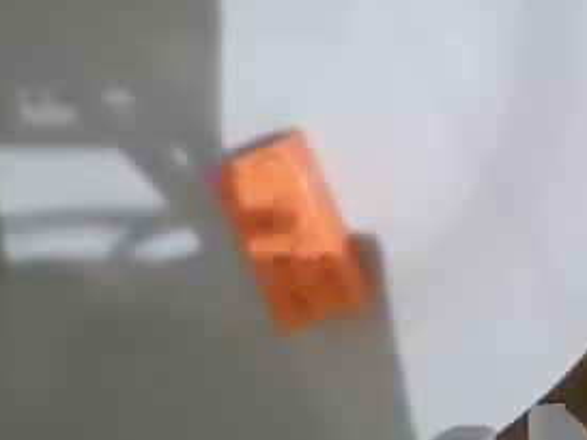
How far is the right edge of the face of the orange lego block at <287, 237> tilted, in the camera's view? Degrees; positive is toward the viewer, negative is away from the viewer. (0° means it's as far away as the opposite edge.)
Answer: 18
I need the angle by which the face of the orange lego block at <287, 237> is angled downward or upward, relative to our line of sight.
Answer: down by 10 degrees
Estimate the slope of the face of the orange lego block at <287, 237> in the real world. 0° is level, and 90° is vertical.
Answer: 2 degrees
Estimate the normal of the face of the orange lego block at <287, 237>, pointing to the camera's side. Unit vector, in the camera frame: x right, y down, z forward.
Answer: [-0.29, 0.15, -0.94]
